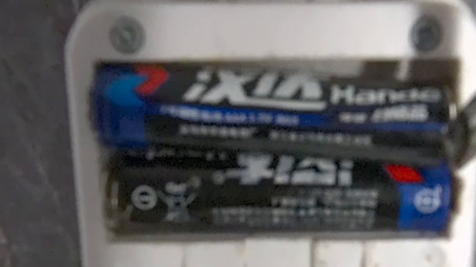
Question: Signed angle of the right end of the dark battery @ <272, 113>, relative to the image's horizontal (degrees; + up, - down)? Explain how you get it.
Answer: Ends: right <451, 125>; left <91, 101>
Result: -4

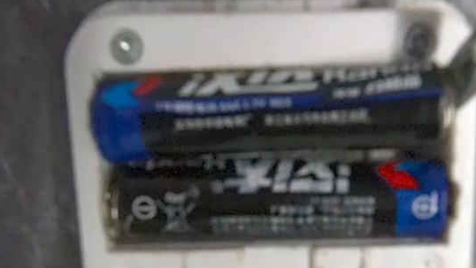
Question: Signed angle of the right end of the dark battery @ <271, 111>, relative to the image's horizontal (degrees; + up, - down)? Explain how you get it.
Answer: Ends: right <451, 103>; left <91, 120>
Result: 3

